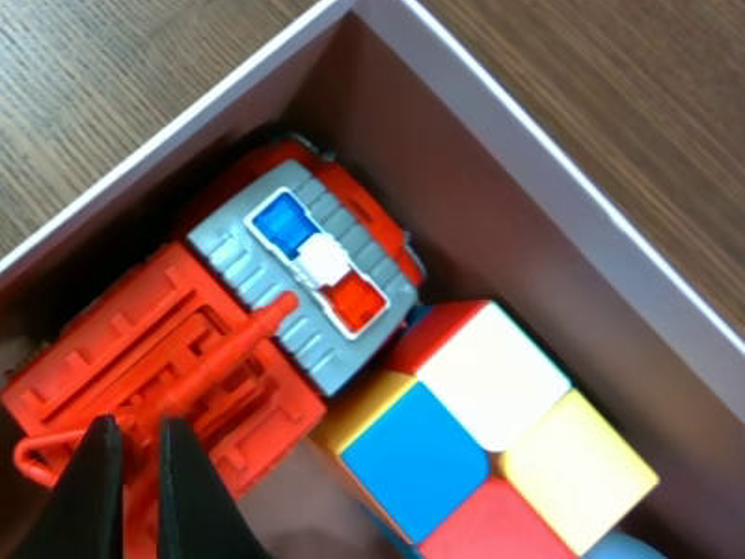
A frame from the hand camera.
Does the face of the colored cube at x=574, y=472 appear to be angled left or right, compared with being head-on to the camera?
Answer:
Right.
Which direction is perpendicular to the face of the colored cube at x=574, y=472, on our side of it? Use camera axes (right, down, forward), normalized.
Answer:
x=0.33, y=-0.02, z=-0.94
